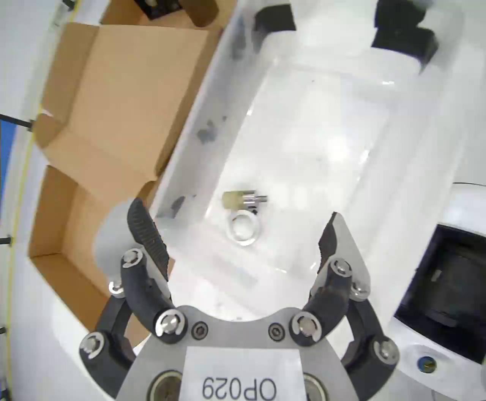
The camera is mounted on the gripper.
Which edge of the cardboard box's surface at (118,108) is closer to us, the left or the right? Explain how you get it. Normal (right, down, forward): [-0.30, -0.01, -0.95]
Result: The right edge
